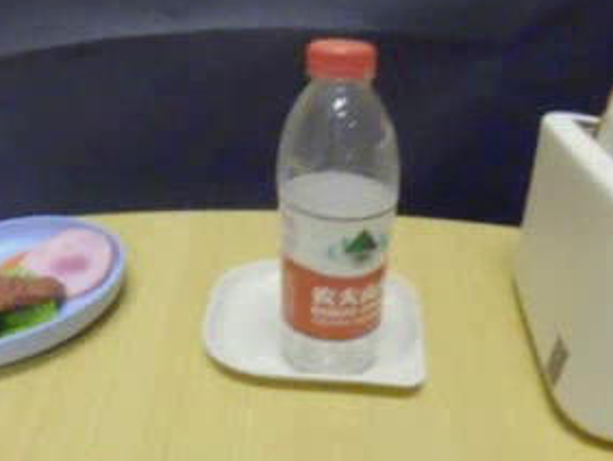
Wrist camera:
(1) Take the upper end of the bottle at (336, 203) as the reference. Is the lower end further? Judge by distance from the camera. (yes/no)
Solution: Yes.
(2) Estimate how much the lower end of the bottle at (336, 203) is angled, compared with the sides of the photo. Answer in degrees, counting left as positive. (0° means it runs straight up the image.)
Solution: 1
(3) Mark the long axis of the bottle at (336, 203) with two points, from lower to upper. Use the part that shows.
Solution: (330, 374) and (334, 39)
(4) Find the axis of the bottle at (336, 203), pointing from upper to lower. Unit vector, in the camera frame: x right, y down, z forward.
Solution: [-0.01, 0.93, 0.37]
